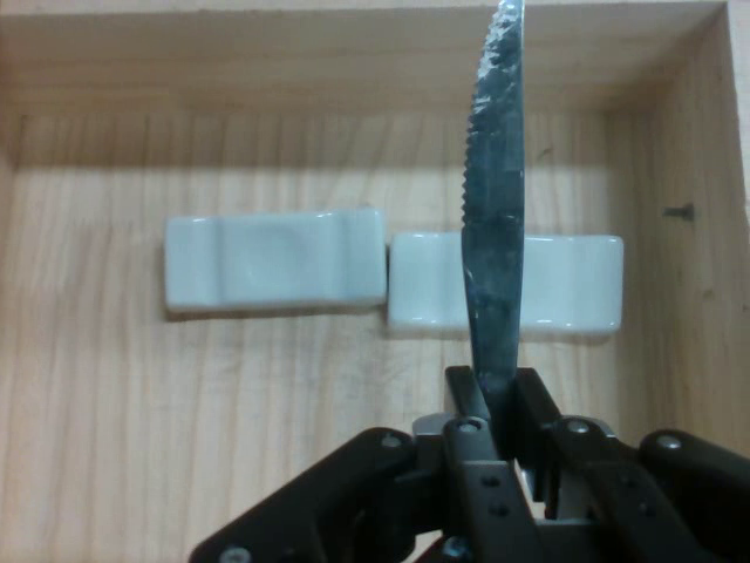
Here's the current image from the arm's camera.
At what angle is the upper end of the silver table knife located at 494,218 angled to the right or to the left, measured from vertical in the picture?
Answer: To the right by 1°.
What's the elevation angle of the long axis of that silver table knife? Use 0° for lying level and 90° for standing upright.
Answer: 19°.
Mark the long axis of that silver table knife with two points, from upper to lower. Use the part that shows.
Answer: 500,0 and 491,423
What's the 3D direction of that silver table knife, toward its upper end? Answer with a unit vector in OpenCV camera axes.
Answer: x=0.00, y=-0.99, z=-0.12
